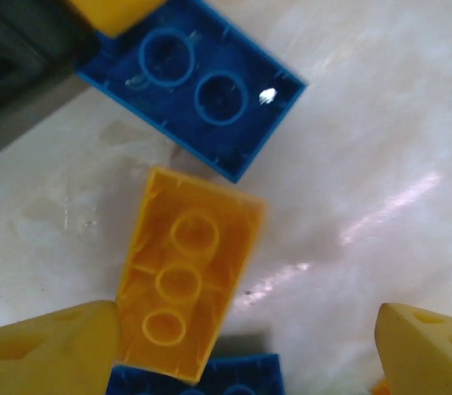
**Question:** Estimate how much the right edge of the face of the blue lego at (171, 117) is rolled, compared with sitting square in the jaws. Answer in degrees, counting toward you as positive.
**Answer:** -7

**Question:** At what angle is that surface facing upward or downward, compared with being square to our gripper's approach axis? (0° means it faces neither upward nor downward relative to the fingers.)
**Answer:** up by 9 degrees

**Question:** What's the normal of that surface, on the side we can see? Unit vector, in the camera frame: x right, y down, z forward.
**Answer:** (0.06, 0.29, -0.96)

